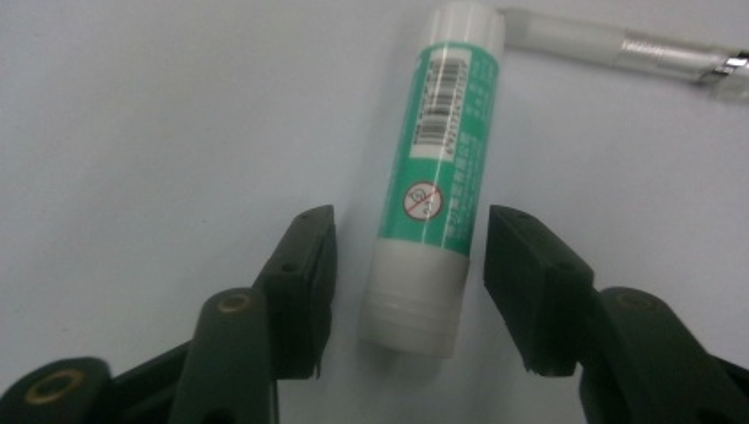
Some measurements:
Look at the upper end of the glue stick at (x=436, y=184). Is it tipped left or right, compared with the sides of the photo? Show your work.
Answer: Ends: upper (x=472, y=3); lower (x=402, y=350)
Result: right
